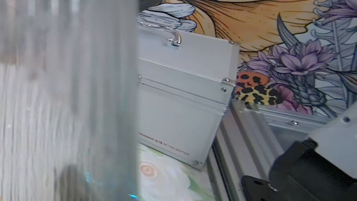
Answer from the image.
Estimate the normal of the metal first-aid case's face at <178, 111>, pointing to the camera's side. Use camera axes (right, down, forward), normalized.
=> x=-0.15, y=0.51, z=-0.85
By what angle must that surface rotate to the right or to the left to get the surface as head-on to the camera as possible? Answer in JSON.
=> {"turn": "right", "degrees": 11}
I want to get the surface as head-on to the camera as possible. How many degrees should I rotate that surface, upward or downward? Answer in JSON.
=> {"turn": "up", "degrees": 32}
